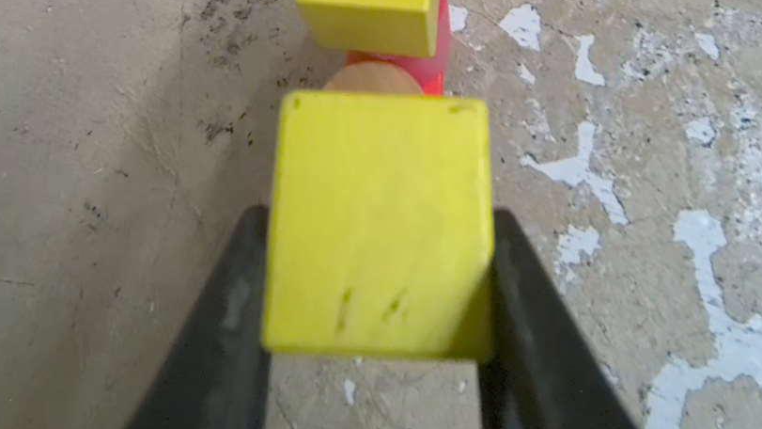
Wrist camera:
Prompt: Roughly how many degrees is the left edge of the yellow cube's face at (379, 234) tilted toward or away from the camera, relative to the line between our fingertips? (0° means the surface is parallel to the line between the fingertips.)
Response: toward by 3 deg

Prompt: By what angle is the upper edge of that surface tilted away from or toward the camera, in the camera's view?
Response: toward by 2 deg

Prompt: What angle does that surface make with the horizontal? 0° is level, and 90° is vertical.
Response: 13 deg

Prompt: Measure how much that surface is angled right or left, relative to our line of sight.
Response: right by 4 deg

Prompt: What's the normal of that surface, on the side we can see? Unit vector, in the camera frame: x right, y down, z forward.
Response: x=0.07, y=0.01, z=-1.00

